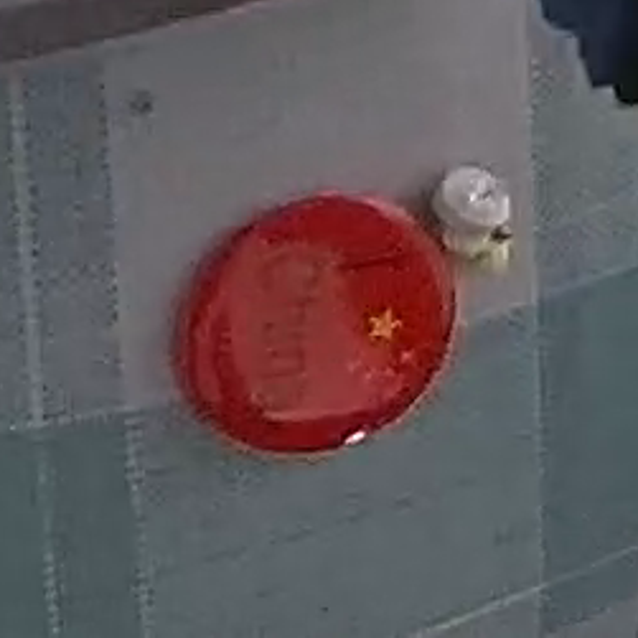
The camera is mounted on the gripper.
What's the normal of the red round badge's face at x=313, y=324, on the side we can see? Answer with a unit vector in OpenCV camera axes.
[0.49, 0.21, -0.85]
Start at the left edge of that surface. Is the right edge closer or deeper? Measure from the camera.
Deeper.
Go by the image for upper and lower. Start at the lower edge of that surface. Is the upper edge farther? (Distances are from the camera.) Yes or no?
No.
